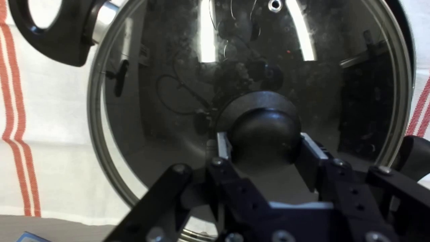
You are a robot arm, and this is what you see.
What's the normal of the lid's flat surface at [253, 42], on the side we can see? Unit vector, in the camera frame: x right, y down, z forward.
(0.01, 0.26, -0.97)
